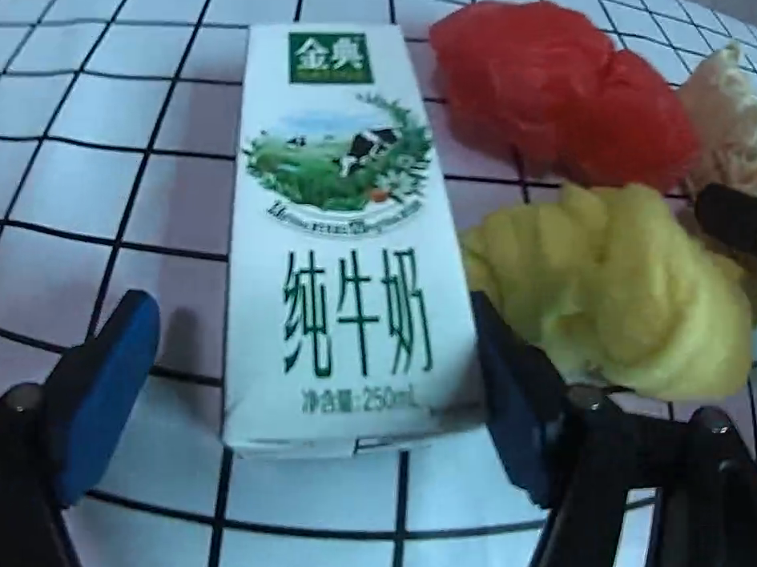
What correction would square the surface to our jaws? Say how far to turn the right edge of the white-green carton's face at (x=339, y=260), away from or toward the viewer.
turn it away from the viewer by 1°
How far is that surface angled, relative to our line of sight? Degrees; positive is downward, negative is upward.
-26
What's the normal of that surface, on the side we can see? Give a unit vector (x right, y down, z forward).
[0.13, -0.40, -0.91]
